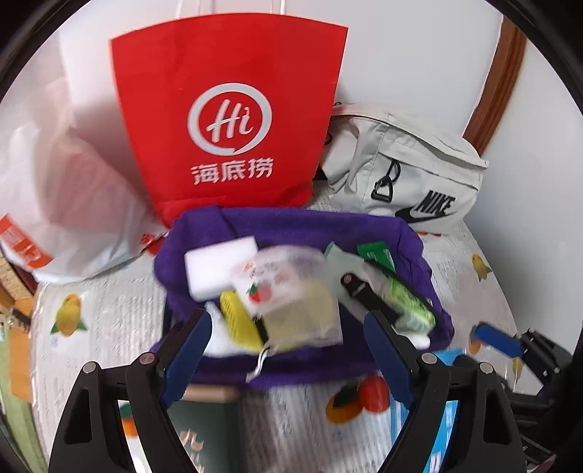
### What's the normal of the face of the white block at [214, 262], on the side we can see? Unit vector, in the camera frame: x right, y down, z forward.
[0.13, -0.51, -0.85]

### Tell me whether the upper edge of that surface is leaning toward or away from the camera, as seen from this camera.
Away

